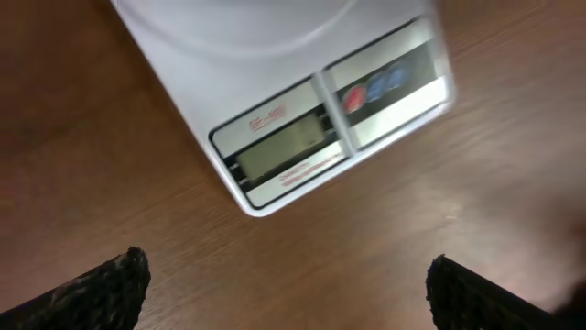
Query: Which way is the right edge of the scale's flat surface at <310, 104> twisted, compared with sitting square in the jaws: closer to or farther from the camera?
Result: Farther from the camera.
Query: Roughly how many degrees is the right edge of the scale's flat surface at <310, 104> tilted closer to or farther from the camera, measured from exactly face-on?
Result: 16 deg farther from the camera.
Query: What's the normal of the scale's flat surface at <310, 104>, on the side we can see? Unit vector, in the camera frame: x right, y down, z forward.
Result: x=0.22, y=0.26, z=-0.94
